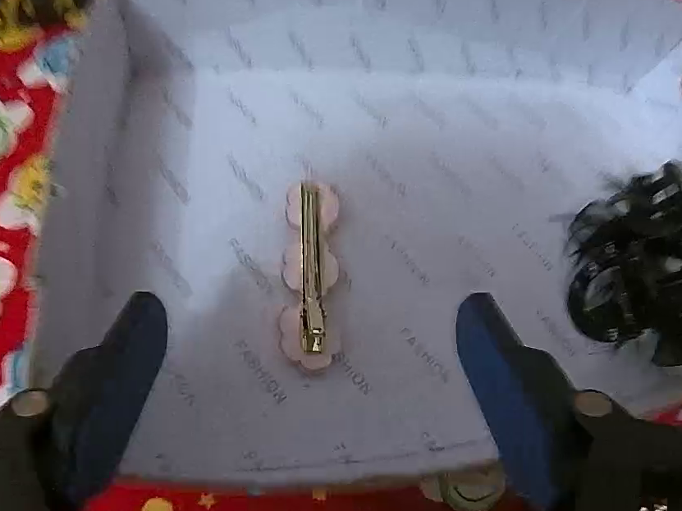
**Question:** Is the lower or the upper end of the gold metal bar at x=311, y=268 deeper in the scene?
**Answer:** Upper.

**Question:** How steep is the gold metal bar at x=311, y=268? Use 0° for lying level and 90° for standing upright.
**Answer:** 1°.

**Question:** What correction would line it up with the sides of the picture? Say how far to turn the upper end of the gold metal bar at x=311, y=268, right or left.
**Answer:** Turn it right by 1°.

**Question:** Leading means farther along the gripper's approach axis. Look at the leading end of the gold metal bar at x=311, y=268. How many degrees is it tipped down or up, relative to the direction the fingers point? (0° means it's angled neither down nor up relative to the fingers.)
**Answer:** Up by 40°.

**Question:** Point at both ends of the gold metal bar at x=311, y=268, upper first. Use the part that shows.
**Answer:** x=310, y=182 and x=312, y=354

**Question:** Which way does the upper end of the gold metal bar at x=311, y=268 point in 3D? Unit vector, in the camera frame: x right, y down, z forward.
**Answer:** [-0.04, -0.90, 0.43]

